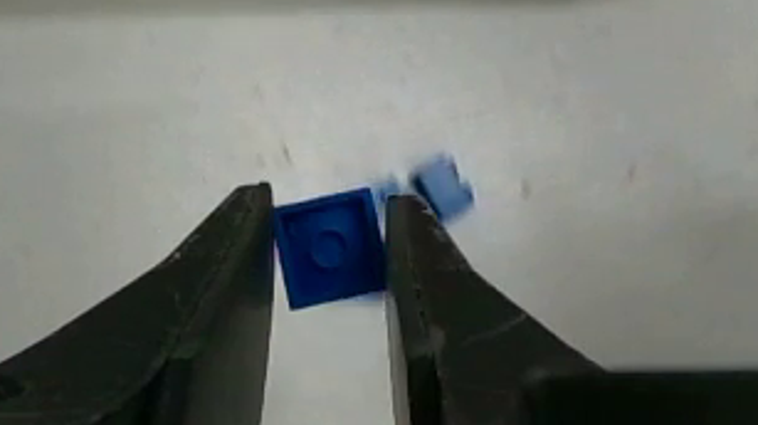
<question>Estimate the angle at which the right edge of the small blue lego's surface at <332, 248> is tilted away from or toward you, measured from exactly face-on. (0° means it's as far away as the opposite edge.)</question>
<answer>5° toward me</answer>
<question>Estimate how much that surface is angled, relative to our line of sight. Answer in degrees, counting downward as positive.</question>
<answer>0</answer>
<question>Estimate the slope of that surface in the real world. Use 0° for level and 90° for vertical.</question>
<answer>17°</answer>
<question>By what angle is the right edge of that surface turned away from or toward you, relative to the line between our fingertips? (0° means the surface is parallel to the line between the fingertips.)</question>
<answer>2° toward me</answer>
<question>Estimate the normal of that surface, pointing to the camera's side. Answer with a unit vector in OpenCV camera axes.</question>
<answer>(-0.04, -0.04, -1.00)</answer>
